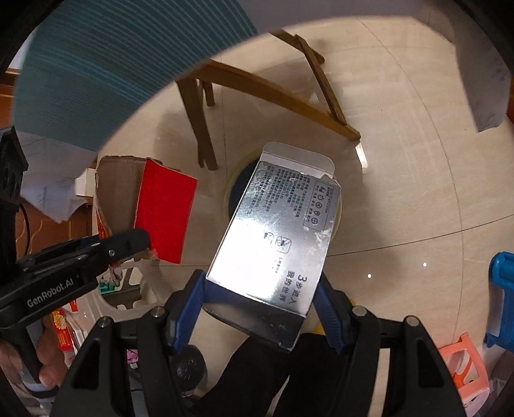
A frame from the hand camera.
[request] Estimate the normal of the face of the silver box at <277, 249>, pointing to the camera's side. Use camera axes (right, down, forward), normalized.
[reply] (-0.07, -0.49, -0.87)
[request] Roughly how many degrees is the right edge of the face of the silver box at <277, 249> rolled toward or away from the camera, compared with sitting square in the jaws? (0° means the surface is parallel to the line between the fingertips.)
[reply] 4 degrees toward.
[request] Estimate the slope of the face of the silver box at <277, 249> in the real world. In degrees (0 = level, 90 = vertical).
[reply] 31 degrees.
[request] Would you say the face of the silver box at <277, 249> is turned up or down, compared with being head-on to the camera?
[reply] Up.
